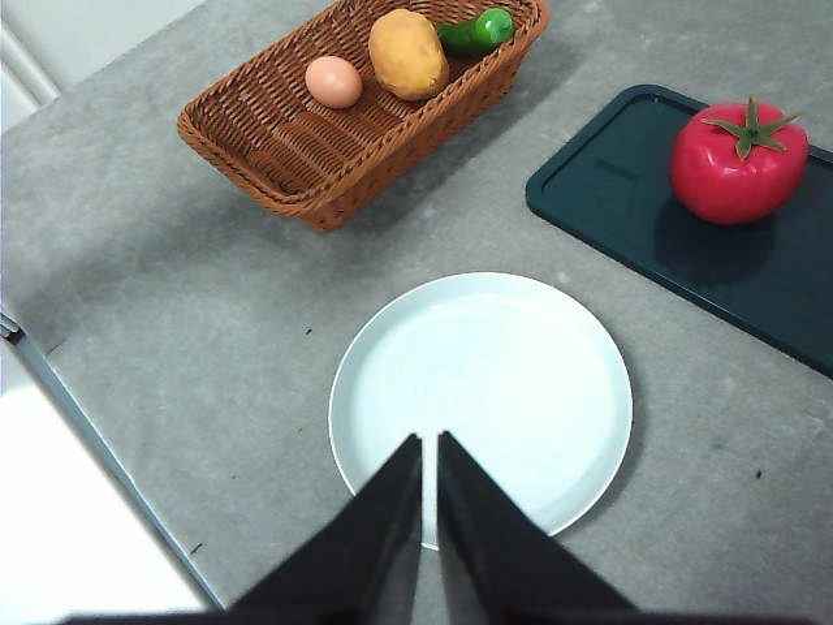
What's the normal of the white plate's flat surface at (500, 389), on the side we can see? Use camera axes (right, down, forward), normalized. (-0.20, -0.51, -0.83)
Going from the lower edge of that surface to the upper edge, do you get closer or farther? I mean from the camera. Farther
